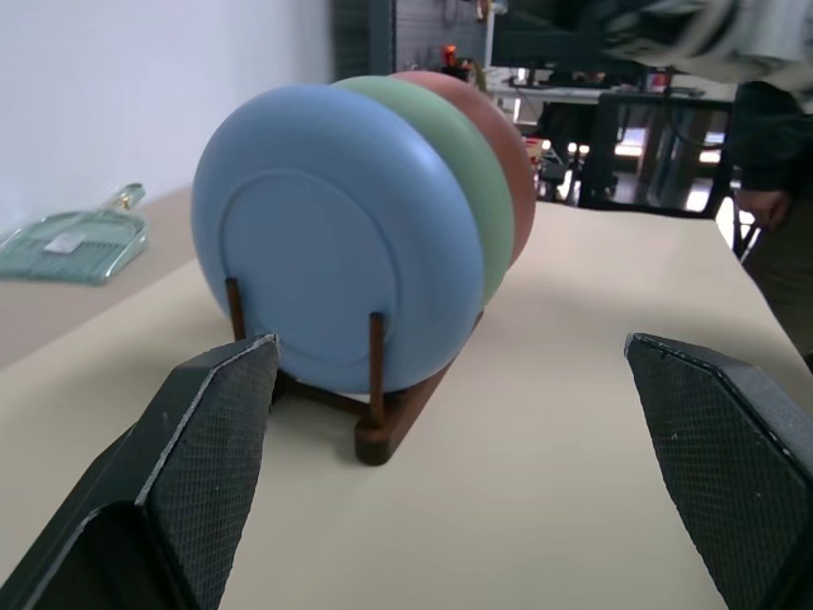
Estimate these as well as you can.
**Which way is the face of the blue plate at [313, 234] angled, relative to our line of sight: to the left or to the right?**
Left

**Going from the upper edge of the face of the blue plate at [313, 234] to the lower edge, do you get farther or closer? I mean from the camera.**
Farther

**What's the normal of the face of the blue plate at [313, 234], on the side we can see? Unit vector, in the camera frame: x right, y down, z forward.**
(-0.40, 0.42, -0.82)

